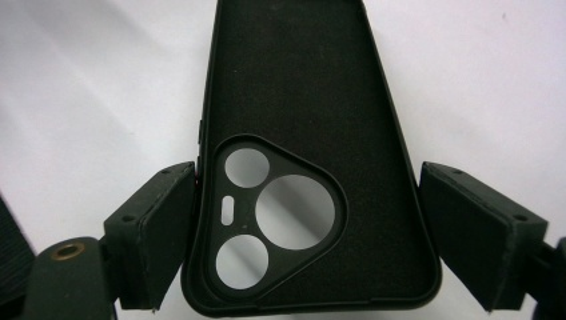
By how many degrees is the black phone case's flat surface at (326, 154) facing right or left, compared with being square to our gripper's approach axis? Right by 2°
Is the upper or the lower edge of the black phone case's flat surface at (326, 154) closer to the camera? Lower
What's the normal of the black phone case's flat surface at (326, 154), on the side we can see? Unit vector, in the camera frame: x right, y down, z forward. [0.03, -0.46, -0.89]
